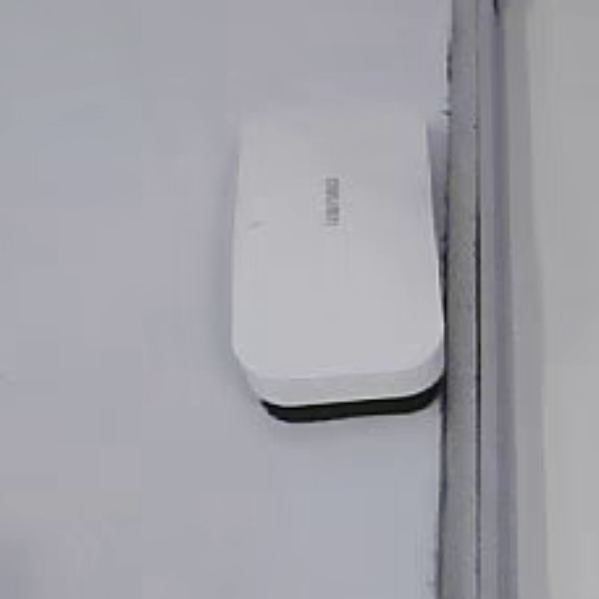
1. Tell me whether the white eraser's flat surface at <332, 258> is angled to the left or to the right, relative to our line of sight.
to the left
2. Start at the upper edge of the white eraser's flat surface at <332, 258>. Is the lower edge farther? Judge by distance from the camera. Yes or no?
no
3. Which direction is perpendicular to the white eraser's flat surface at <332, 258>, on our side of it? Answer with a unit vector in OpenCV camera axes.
(-0.17, -0.72, -0.67)
